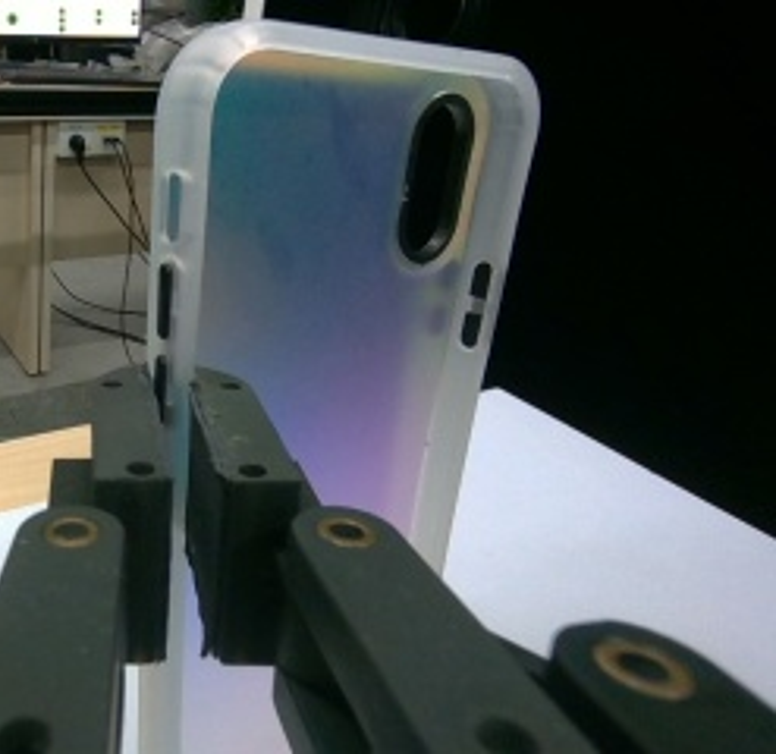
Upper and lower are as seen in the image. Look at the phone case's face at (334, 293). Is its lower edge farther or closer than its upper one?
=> farther
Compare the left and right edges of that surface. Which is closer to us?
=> the left edge
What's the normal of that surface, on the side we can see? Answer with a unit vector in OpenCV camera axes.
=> x=0.55, y=0.35, z=-0.76
